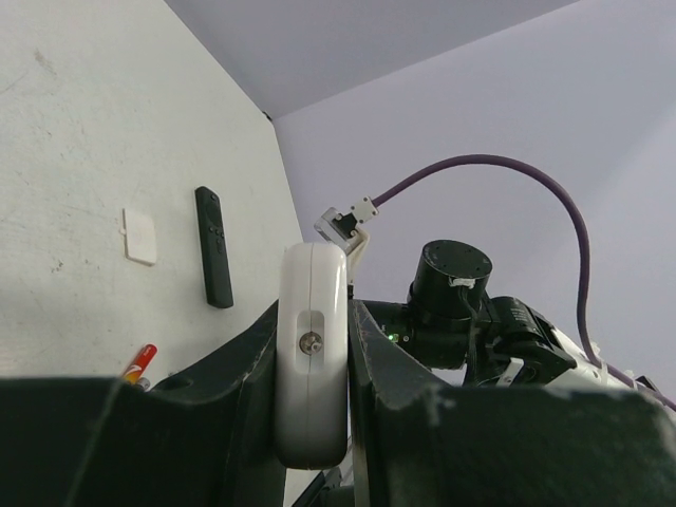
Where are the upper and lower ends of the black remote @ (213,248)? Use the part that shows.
(205,185) and (220,309)

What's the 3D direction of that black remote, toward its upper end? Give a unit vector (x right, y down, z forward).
x=-0.21, y=-0.91, z=0.36

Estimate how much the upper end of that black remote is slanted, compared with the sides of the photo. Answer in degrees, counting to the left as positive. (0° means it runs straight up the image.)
7

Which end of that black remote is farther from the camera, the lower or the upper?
Upper.

